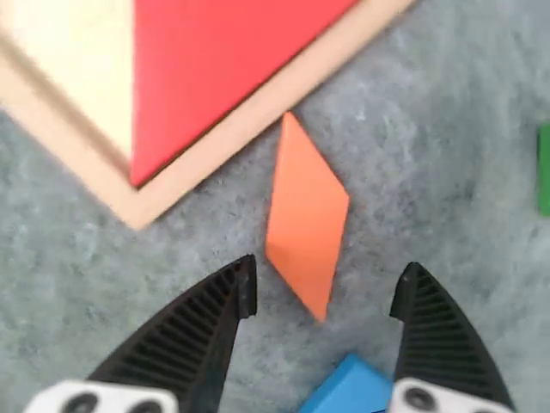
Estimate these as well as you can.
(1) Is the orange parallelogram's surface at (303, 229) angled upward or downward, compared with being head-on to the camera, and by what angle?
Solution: Down by 19 deg.
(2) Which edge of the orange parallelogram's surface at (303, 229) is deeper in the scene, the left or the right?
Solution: Right.
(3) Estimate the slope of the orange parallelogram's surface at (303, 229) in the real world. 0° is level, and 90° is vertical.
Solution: 2 deg.
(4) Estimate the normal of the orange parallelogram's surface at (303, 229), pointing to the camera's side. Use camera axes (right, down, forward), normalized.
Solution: (0.11, 0.26, -0.96)
